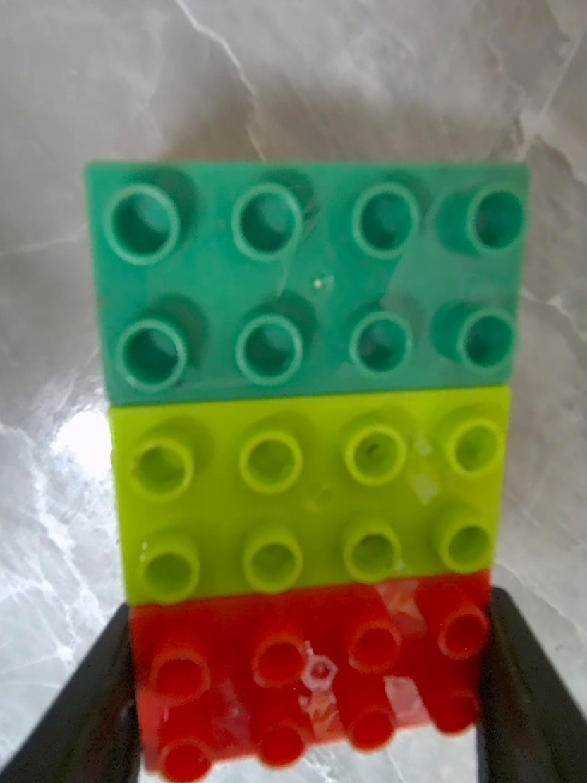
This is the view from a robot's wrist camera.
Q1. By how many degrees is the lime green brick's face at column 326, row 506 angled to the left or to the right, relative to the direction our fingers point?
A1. 5° right.

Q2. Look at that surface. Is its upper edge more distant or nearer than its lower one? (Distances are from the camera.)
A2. Nearer.

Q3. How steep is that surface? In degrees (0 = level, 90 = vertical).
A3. 3°.

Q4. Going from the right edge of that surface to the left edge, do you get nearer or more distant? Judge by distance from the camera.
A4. Nearer.

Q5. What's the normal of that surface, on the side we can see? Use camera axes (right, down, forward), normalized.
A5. (0.12, 0.29, -0.95)

